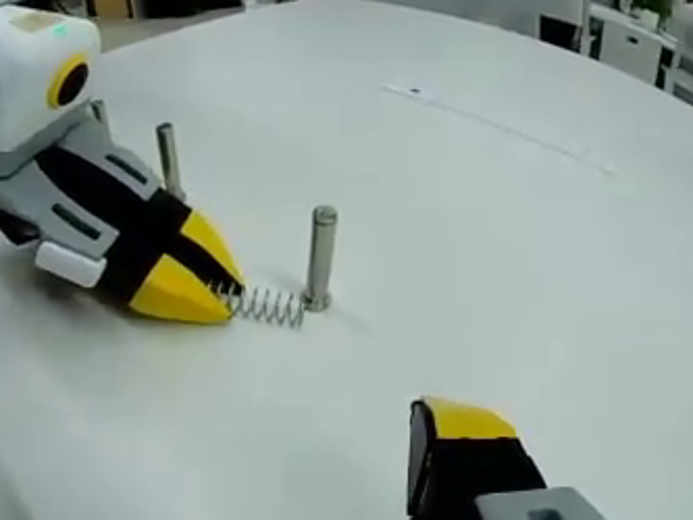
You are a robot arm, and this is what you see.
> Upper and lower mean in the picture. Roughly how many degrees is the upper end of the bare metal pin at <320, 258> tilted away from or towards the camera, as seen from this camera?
towards the camera by 43 degrees
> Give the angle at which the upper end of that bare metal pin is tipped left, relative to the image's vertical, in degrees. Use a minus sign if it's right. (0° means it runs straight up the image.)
-6
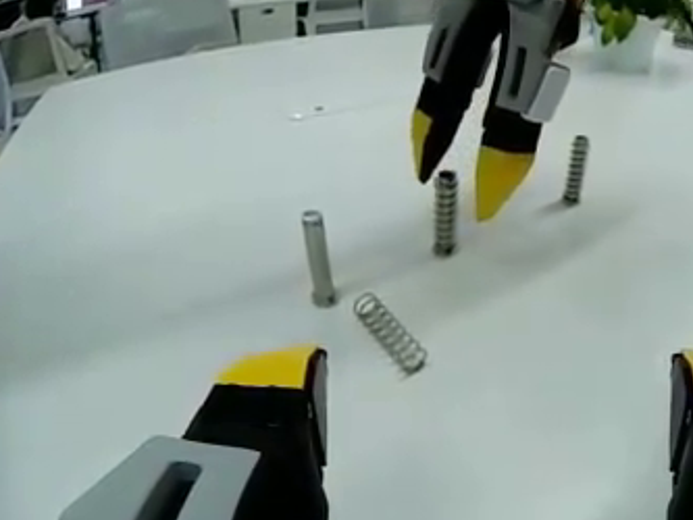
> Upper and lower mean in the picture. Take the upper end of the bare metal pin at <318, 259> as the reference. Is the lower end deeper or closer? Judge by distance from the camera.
deeper
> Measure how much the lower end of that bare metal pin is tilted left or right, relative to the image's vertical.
right by 9 degrees
